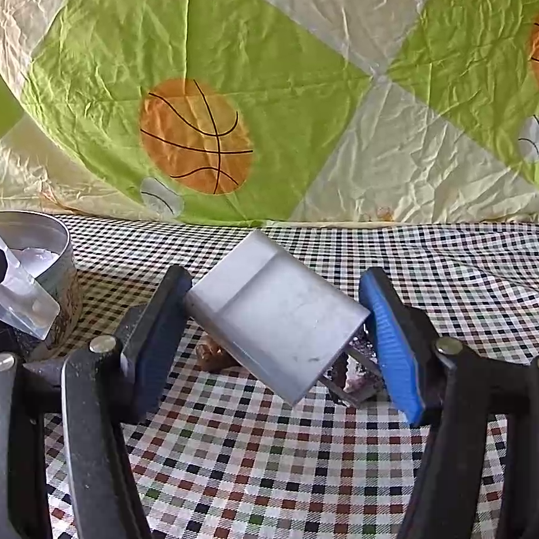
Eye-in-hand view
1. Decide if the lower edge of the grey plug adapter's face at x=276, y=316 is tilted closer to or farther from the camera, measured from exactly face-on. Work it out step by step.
Normal (right, down, forward): x=-0.08, y=-0.38, z=-0.92
Result: Closer
